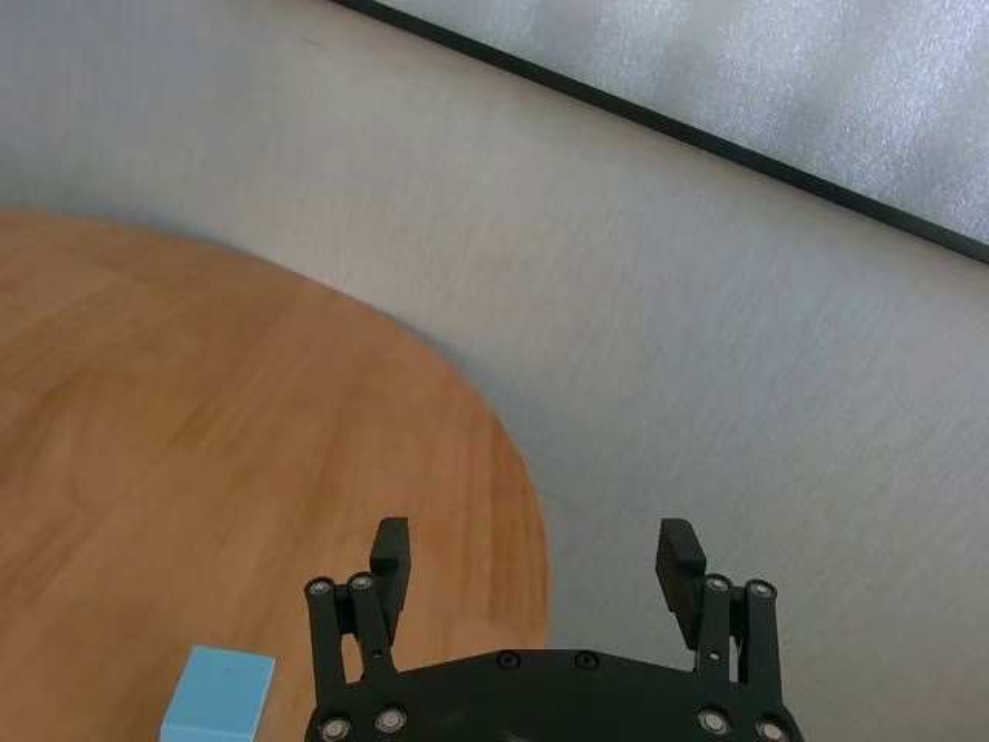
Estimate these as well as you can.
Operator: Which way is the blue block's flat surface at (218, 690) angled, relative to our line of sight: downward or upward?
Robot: Up.
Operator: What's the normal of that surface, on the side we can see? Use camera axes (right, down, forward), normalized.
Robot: (0.32, -0.83, -0.46)
